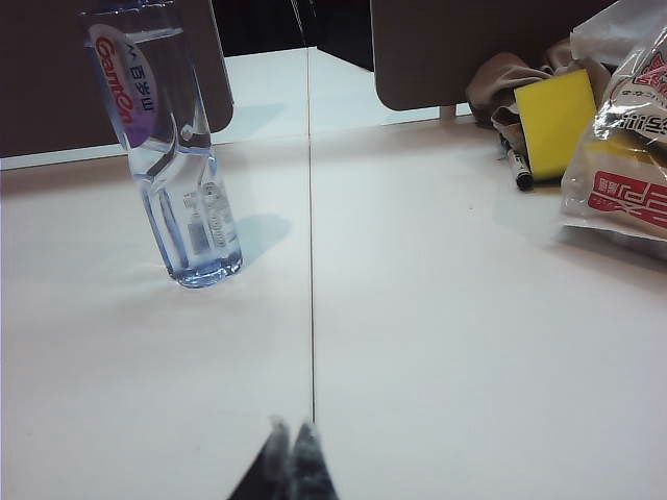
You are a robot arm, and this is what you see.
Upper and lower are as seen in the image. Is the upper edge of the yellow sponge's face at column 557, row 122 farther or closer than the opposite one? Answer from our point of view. farther
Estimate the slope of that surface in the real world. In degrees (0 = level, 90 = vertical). 46°
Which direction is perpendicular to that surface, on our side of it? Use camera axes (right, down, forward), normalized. (-0.46, -0.23, -0.86)
